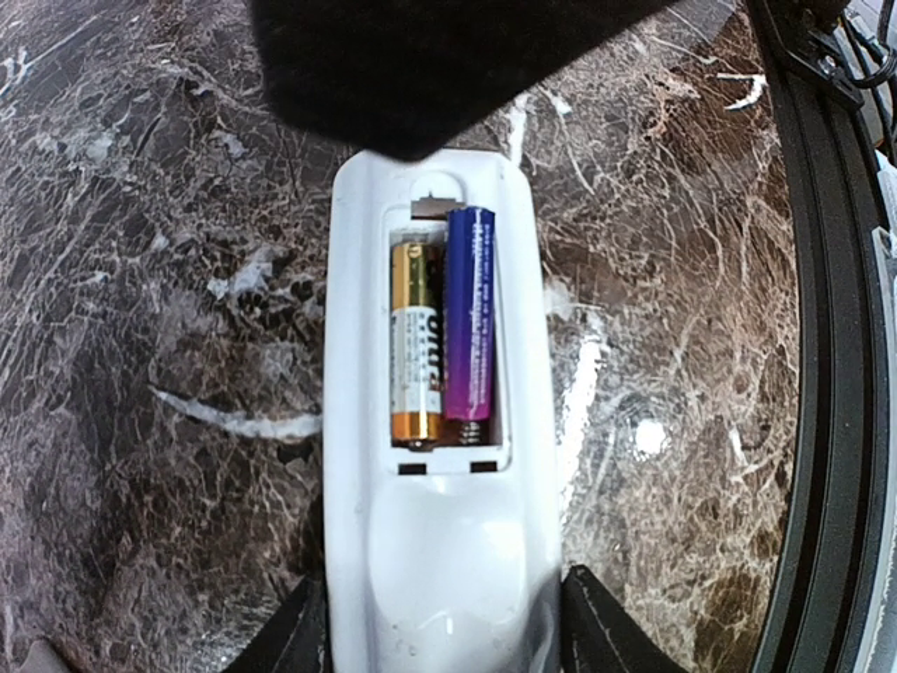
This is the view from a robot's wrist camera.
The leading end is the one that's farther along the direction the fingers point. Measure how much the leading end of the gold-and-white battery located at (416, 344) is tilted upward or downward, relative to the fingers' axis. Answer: Up by 50 degrees.
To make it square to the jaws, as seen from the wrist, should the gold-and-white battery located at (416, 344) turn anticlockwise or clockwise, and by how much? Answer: Turn it clockwise by 1 degree.
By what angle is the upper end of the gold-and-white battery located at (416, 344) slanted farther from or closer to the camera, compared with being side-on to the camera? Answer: Farther by 16 degrees.
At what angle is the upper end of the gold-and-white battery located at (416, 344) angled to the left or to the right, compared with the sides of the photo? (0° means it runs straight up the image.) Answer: Left by 1 degree.
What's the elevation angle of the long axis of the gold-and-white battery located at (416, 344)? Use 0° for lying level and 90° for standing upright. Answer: 1 degree.
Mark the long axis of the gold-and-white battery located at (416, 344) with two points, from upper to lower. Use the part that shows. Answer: (414, 243) and (419, 446)
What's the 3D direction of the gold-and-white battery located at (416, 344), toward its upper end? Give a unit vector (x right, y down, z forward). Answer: (-0.04, -0.96, 0.28)
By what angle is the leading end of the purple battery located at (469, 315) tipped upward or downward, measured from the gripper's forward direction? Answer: Up by 58 degrees.
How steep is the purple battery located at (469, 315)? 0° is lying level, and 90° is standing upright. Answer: 9 degrees.
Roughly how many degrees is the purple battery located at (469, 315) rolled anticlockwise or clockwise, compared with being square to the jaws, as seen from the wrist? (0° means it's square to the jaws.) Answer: Clockwise by 2 degrees.
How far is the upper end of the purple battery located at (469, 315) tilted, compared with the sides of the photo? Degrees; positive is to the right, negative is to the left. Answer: 0
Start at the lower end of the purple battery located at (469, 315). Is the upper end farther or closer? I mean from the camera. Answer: Farther.
